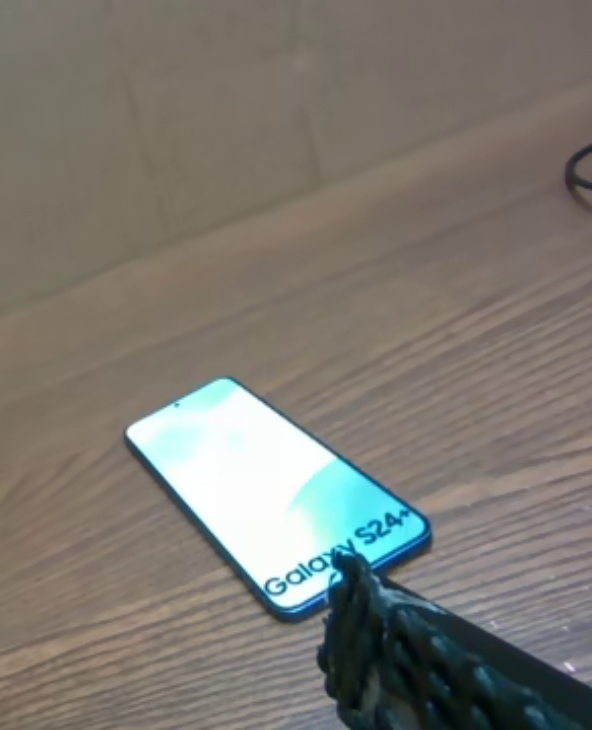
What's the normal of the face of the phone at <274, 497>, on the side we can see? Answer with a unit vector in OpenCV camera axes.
(-0.17, -0.80, -0.58)
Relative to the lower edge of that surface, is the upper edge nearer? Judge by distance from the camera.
no
